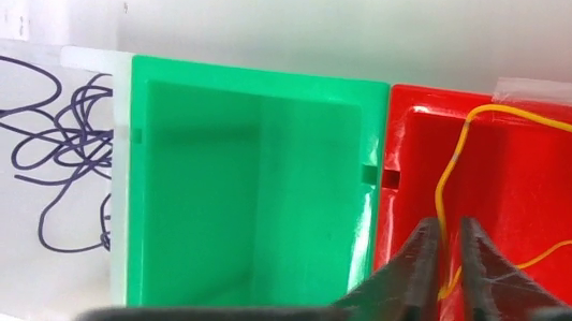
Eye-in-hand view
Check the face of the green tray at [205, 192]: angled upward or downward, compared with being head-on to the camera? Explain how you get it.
Normal (right, down, forward): (0.83, 0.12, -0.54)
Result: downward

